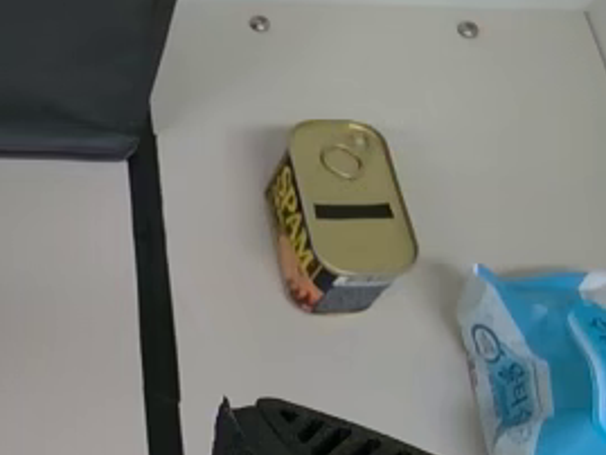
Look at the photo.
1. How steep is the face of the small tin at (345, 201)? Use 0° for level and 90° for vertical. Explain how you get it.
Normal (right, down, forward): (0.29, -0.55, -0.78)
Up: (0.32, -0.55, -0.77)
Result: 2 degrees
